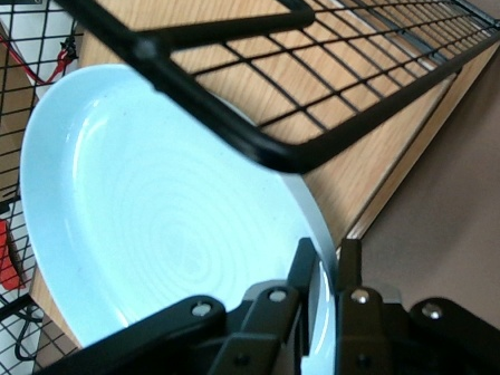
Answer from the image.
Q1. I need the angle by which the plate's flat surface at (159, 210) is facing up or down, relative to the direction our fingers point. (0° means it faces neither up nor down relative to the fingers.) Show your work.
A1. Normal (right, down, forward): (-0.56, 0.39, -0.73)
Fingers: (0.23, -0.29, 0.93)
Result: 9 degrees down

